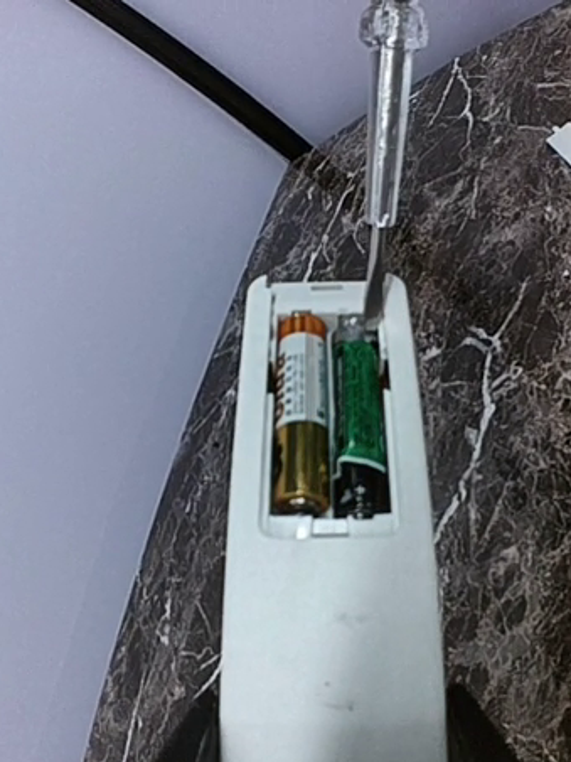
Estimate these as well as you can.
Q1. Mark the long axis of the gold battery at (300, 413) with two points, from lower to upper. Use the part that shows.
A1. (300, 514) and (301, 312)

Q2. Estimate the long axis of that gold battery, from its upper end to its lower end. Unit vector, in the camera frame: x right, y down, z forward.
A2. [-0.02, 0.81, -0.58]

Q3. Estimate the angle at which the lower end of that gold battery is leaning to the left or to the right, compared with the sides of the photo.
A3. 0 deg

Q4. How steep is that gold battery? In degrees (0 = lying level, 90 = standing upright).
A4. 4 deg

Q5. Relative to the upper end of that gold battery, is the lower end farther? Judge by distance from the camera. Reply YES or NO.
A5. NO

